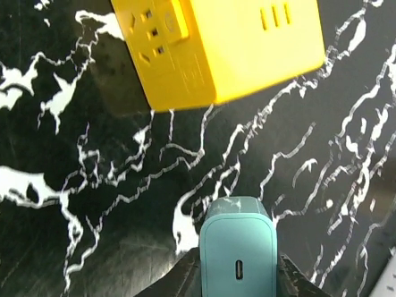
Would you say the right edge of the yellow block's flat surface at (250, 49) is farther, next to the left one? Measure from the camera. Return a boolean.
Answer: true
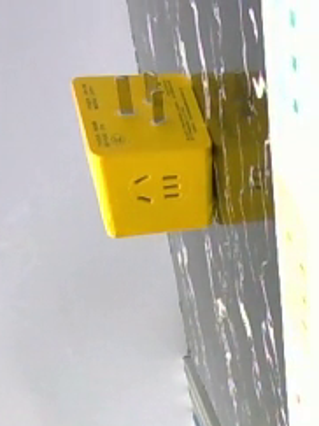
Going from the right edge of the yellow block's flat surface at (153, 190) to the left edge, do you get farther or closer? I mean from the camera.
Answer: closer
